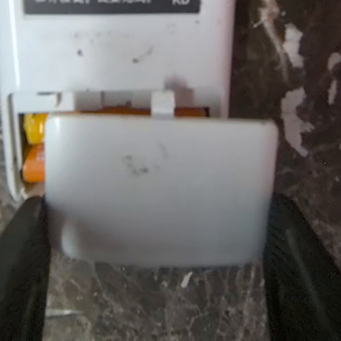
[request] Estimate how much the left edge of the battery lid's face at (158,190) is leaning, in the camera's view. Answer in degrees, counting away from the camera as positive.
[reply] -1
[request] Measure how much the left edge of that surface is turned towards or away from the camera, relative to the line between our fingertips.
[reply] 0°
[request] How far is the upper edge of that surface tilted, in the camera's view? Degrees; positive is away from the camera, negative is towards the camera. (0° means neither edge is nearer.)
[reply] -36
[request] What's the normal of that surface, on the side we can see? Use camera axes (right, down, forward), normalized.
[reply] x=0.04, y=0.56, z=-0.83
